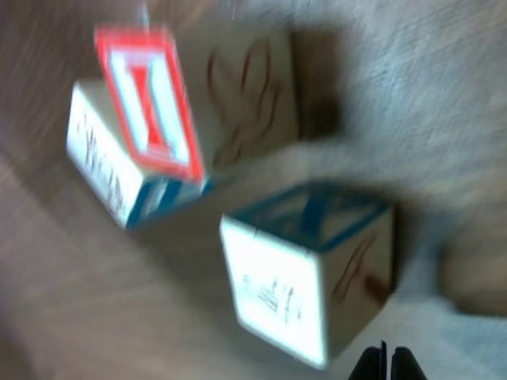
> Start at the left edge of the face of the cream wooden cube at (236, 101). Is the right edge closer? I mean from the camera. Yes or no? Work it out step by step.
Normal (right, down, forward): (0.64, 0.19, -0.75)
Result: no
